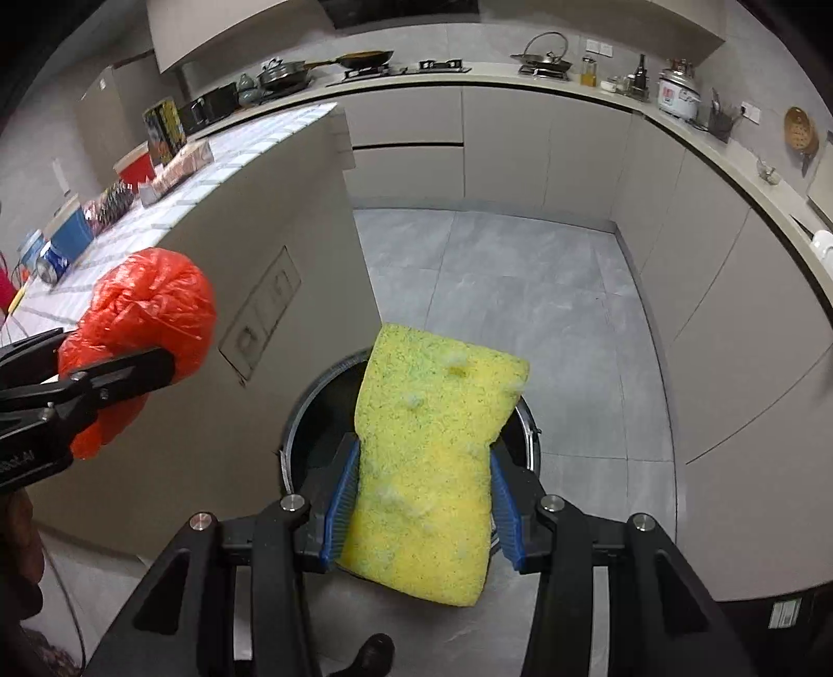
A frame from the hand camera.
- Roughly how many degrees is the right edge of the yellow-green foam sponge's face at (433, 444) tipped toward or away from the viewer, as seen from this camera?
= toward by 2 deg
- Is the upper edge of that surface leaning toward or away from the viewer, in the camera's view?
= away
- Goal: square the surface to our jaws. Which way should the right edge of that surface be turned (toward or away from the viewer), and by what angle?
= turn it away from the viewer by 4 deg
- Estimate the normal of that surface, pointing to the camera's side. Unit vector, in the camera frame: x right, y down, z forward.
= x=-0.07, y=-0.62, z=-0.78
